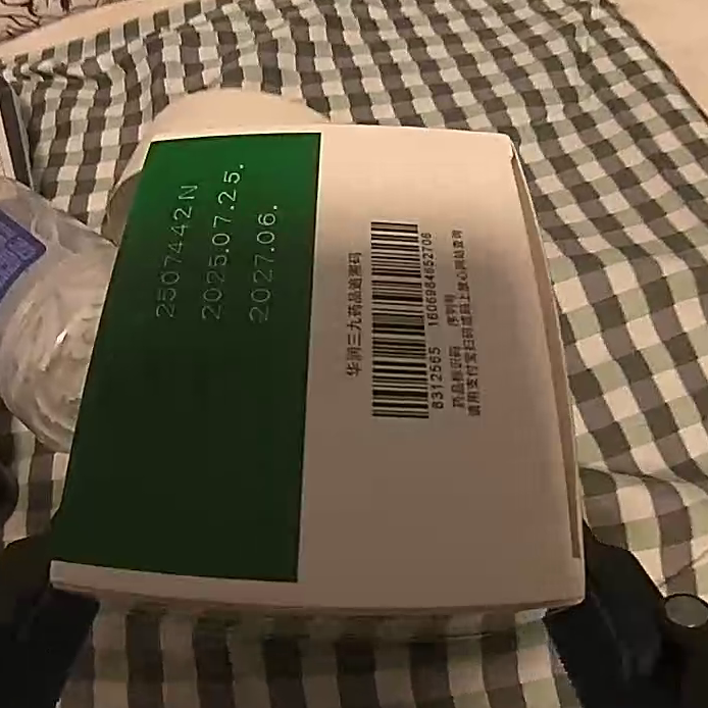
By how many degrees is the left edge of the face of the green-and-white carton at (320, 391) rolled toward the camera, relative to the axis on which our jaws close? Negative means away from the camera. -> -1
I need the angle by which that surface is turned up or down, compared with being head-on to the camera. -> Up by 25 degrees
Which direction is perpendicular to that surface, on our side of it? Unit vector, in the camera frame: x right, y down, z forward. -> [0.03, -0.48, -0.88]
